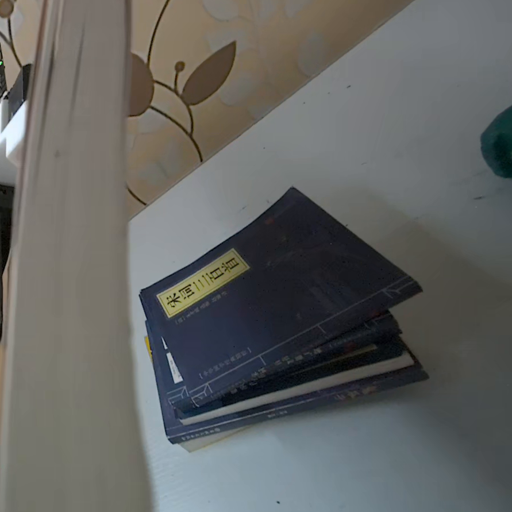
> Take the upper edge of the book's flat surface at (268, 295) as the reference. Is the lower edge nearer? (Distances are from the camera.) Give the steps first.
Normal (right, down, forward): [-0.36, -0.53, -0.76]
Result: yes
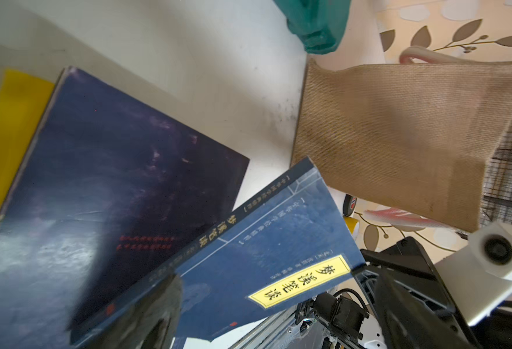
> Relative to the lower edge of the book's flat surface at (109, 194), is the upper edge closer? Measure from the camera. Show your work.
Normal (right, down, forward): [0.71, 0.23, -0.67]
Result: yes
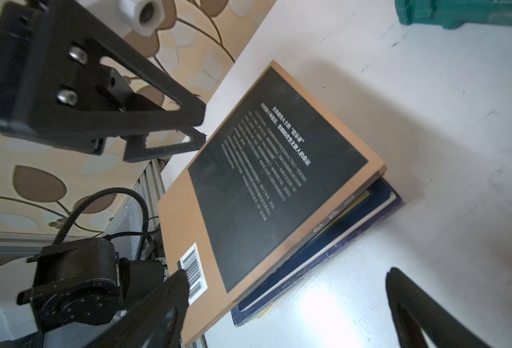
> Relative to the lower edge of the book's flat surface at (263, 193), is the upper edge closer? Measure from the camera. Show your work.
Normal (right, down, forward): [-0.62, -0.28, -0.73]
Result: no
